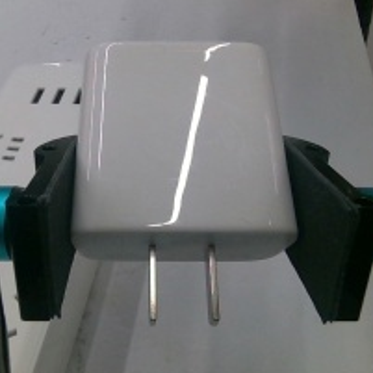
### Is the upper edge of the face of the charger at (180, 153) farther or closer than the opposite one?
farther

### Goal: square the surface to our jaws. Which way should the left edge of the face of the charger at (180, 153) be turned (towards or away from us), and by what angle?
turn it towards us by 2°

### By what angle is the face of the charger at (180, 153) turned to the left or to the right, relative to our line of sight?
right by 4°

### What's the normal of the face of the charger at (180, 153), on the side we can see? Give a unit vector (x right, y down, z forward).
x=0.07, y=-0.37, z=-0.93

